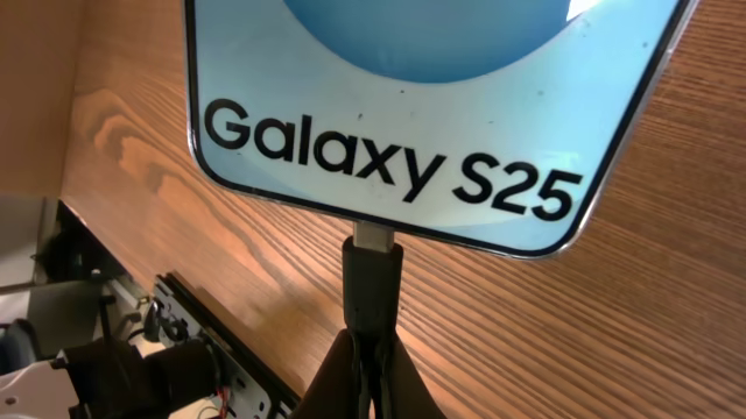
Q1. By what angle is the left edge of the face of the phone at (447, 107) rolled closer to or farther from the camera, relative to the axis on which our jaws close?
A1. farther from the camera by 14 degrees

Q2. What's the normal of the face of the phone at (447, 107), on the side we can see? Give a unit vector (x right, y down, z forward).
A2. [-0.24, 0.38, -0.89]

